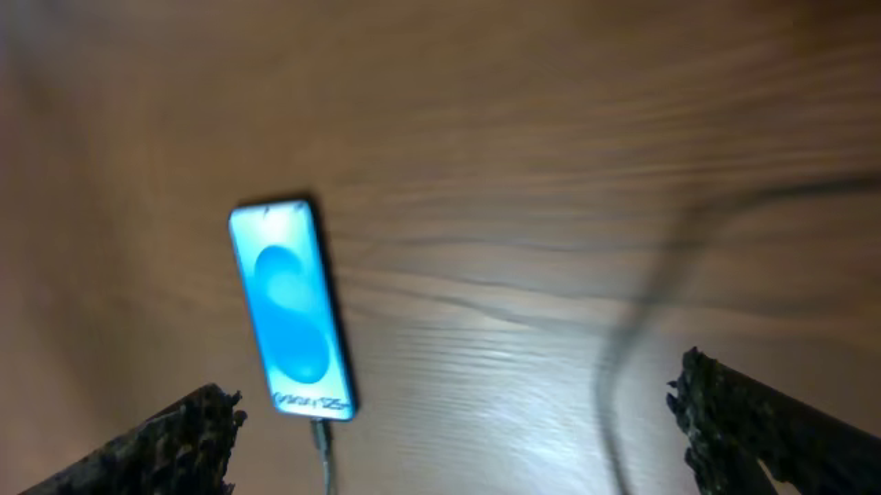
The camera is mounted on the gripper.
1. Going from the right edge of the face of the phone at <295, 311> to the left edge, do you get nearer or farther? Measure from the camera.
farther
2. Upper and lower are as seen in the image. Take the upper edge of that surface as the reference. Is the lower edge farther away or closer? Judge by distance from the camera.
farther away
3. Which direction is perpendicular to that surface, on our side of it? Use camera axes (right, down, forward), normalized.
[-0.38, 0.24, -0.90]
